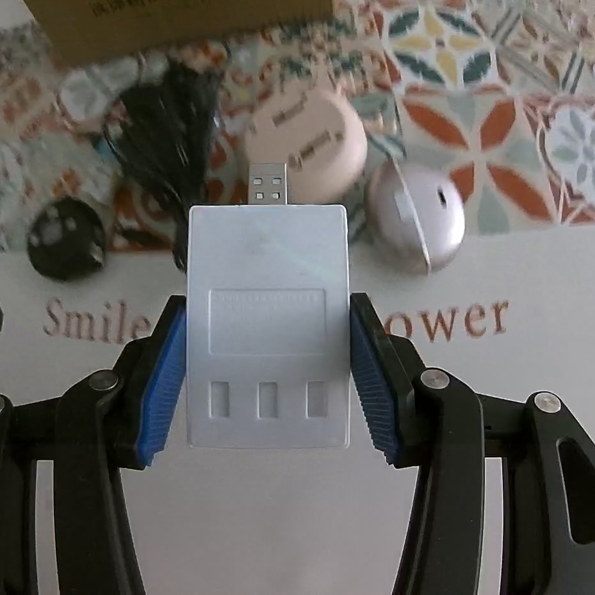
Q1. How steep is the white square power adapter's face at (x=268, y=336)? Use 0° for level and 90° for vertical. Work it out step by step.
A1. Normal (right, down, forward): x=0.04, y=-0.06, z=-1.00
Up: x=-0.10, y=-0.18, z=-0.98
Result: 11 degrees

